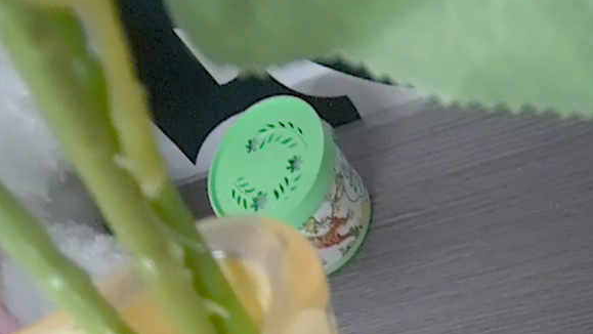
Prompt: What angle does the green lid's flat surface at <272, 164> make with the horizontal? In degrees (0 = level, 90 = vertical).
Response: 2°.

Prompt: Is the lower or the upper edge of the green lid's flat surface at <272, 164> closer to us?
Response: Lower.

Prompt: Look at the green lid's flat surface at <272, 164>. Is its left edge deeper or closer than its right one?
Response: Deeper.

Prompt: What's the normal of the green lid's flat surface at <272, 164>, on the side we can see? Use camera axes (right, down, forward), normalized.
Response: [-0.55, -0.52, -0.65]

